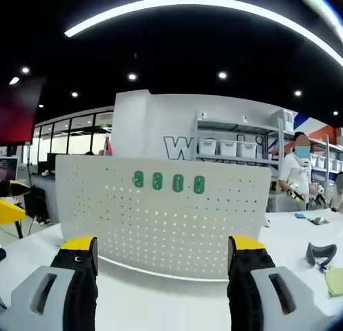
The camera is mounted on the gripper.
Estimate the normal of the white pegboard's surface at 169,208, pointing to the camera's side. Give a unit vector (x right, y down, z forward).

(-0.17, 0.02, -0.99)

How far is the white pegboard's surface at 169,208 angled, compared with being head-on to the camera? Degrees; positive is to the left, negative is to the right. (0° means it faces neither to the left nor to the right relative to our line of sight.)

11

